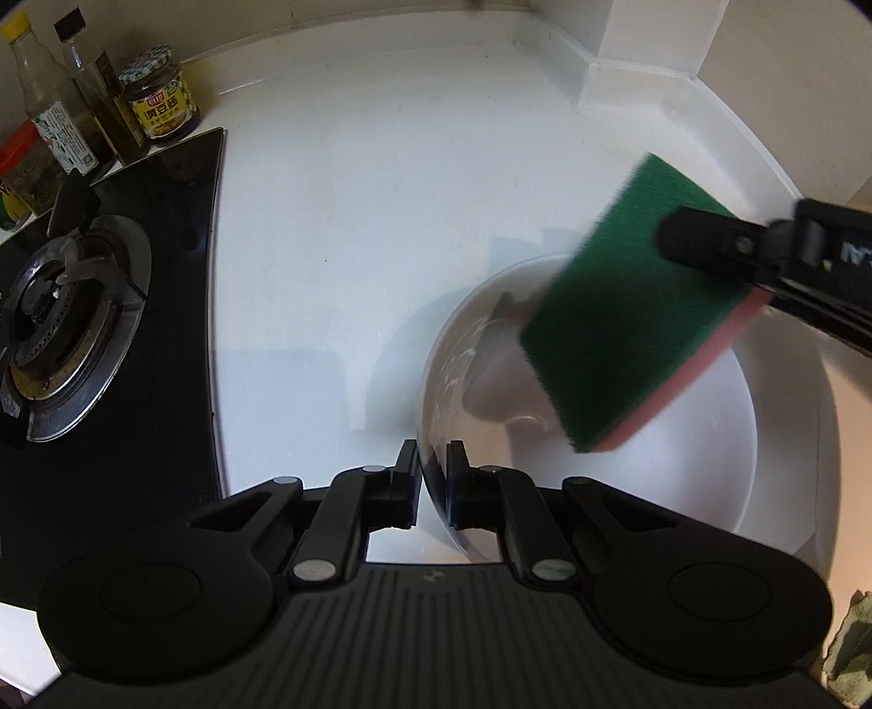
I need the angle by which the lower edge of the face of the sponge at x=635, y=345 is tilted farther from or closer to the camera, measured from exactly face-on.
farther by 2 degrees
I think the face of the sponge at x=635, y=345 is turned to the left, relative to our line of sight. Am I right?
yes
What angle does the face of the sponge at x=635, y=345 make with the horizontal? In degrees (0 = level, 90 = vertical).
55 degrees
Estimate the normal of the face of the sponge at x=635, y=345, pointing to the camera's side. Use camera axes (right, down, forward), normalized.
(-0.73, 0.05, -0.68)
